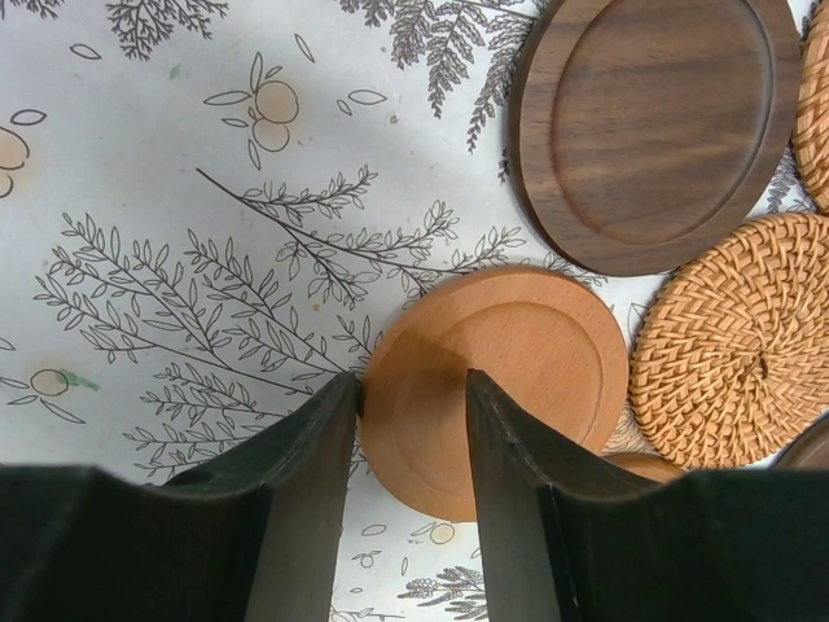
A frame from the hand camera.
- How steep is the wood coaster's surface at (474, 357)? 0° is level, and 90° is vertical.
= 2°
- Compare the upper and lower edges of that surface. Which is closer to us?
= The upper edge
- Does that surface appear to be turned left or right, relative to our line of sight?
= Right
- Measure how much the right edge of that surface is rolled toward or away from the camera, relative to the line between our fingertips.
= 13° away from the camera
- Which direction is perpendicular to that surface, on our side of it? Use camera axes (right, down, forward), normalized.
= x=0.23, y=0.36, z=-0.90
